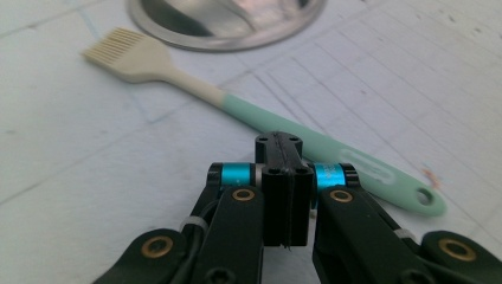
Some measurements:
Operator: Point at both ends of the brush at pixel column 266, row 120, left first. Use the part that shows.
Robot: column 90, row 34 and column 446, row 208
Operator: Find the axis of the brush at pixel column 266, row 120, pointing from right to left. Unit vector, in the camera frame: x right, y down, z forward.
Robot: [-0.84, -0.44, 0.31]
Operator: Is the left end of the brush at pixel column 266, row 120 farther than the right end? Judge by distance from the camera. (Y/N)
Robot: Y
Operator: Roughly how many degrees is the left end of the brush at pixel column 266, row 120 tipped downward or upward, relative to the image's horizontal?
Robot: 26 degrees up.
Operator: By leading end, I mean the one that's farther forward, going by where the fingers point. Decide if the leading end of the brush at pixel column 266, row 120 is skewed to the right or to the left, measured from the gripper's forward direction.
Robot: Left.
